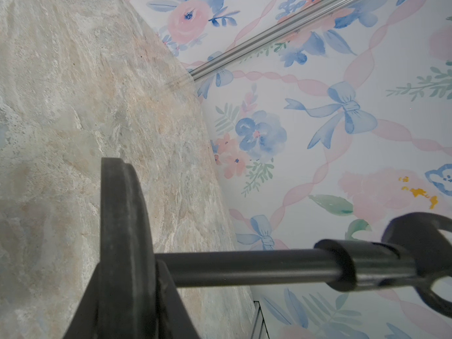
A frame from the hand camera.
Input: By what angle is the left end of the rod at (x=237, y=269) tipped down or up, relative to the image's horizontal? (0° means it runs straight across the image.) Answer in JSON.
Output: {"direction": "down", "degrees": 3}
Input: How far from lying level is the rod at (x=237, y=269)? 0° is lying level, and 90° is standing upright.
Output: 49°
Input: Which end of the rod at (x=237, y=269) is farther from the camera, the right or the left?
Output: Right
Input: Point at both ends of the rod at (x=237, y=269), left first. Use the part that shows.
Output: (x=156, y=273) and (x=339, y=264)
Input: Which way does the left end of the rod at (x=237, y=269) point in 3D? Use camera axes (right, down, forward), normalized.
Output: (-0.88, 0.03, -0.47)
